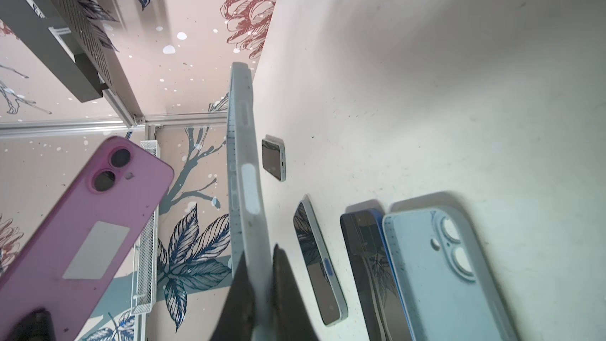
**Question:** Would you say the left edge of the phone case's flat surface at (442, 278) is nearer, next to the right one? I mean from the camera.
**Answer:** No

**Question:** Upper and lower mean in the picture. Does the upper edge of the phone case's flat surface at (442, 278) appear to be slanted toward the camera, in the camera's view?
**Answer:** Yes

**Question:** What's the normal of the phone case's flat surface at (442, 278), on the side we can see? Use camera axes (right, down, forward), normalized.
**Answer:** x=-0.92, y=0.11, z=-0.38

